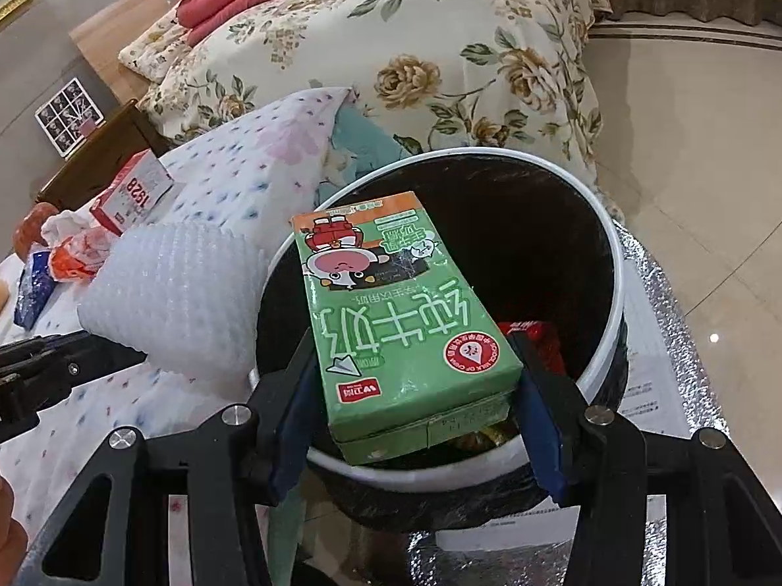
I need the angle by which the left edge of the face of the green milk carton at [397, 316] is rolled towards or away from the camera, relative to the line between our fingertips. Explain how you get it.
Normal (right, down, forward): [-0.08, -0.68, -0.73]
Line between the fingertips: [1.00, 0.01, -0.05]
Result: 3° away
